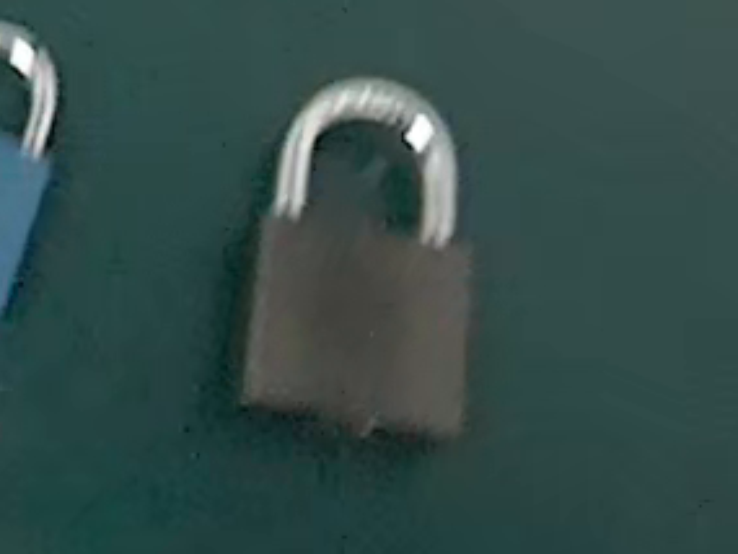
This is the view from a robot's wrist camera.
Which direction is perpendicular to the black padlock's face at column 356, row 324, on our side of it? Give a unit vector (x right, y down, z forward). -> x=0.32, y=-0.30, z=-0.90
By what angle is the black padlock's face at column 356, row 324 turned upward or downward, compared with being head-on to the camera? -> upward by 17°
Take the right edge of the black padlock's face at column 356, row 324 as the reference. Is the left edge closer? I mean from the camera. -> yes
